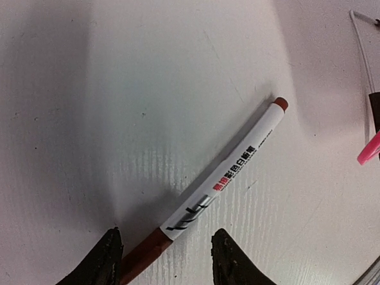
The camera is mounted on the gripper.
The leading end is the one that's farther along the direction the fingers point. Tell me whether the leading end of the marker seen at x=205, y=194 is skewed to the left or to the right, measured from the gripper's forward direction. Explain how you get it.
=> Ends: upper x=284, y=99; lower x=115, y=279
Axis, lower to upper (right, down, forward): x=0.68, y=-0.71, z=0.18
Fingers: x=-0.08, y=-0.49, z=0.87
Result: right
